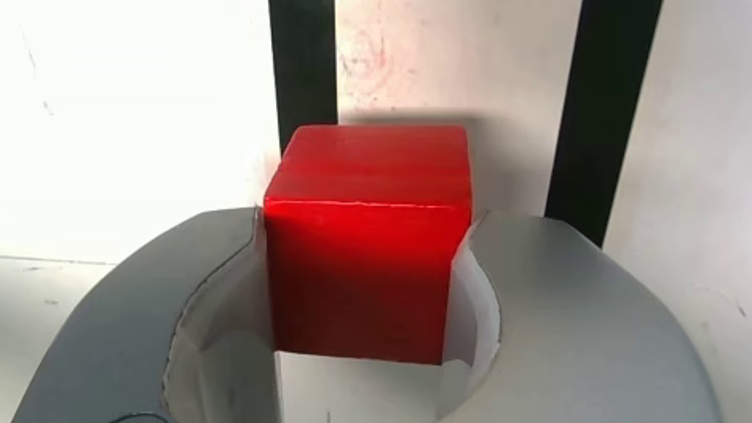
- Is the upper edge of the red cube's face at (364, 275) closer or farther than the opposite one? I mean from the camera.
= Closer
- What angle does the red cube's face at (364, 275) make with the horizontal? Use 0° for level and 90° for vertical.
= 5 deg
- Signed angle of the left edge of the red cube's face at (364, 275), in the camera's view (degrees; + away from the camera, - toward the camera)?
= 8
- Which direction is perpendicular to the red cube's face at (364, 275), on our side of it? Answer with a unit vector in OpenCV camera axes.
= [-0.10, 0.39, -0.92]
